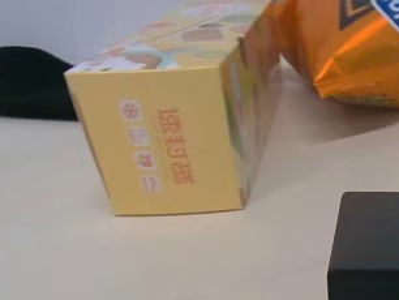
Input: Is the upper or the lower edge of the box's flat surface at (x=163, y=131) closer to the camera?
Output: upper
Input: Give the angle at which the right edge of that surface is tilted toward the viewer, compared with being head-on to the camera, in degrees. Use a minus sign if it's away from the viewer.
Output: 18
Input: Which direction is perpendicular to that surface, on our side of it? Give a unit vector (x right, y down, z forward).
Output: x=-0.24, y=0.31, z=-0.92
